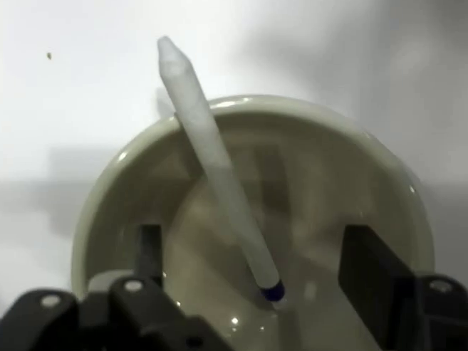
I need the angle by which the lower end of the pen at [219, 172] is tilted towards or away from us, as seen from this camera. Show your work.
Ends: lower [279, 307]; upper [160, 37]
Axis, upper to lower (right, down, forward): (0.30, 0.72, 0.63)
Result: Away by 42 degrees.
